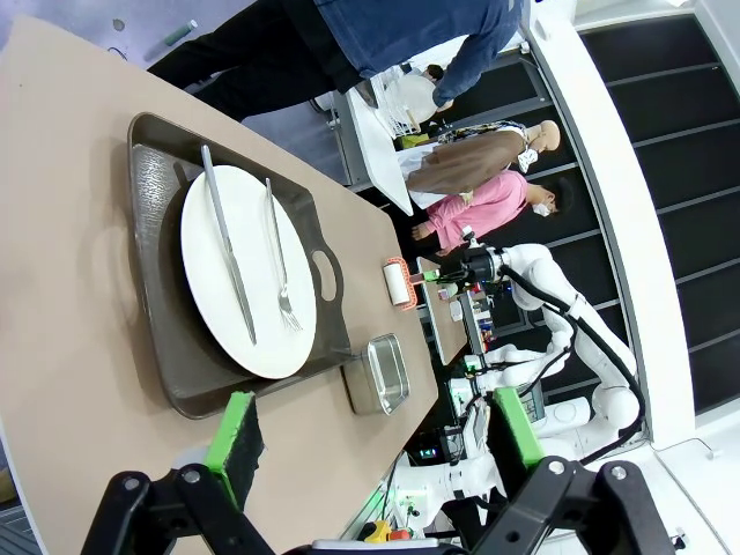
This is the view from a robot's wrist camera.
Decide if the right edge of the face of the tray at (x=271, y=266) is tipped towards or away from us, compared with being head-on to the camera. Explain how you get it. Normal (right, down, forward): (0.88, -0.28, -0.39)
Result: away
